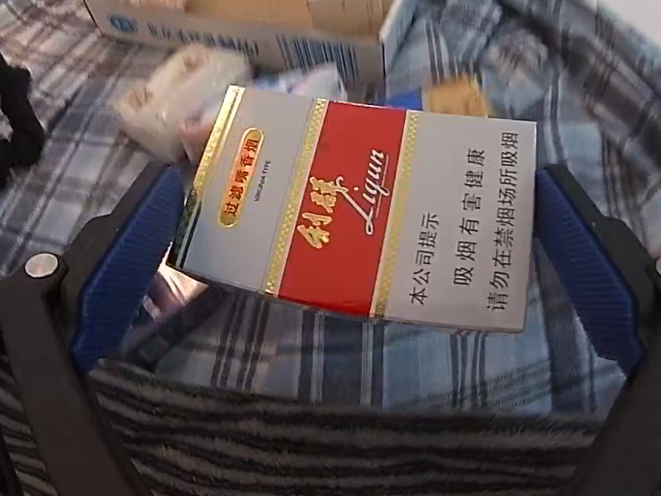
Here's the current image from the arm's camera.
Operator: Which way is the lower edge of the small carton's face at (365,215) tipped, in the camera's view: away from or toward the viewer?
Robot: toward the viewer
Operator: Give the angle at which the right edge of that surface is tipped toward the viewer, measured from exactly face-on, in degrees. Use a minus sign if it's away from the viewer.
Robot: 2
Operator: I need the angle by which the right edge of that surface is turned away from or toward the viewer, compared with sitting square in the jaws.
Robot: toward the viewer by 4°
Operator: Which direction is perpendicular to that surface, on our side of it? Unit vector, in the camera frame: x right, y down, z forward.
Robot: x=-0.10, y=-0.24, z=-0.97
